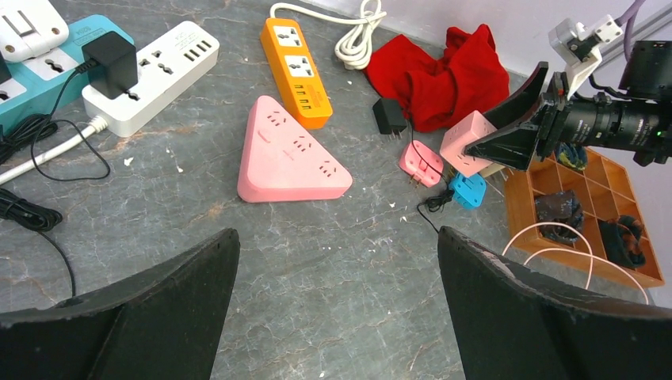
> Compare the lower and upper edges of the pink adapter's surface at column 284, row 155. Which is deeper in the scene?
the upper edge
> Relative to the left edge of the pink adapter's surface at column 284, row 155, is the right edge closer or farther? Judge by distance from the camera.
farther
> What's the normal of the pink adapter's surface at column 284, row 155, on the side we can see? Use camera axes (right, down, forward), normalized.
x=0.52, y=-0.49, z=-0.70
